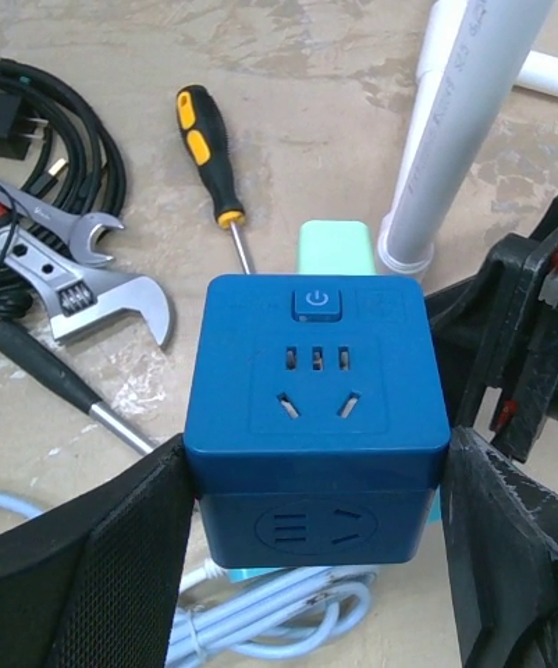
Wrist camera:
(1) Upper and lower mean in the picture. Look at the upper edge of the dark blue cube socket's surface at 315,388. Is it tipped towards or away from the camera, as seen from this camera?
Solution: away from the camera
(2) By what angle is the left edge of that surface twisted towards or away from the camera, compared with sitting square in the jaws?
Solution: 4 deg towards the camera
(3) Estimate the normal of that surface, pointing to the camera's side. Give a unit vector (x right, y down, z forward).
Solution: x=-0.03, y=-0.66, z=-0.75
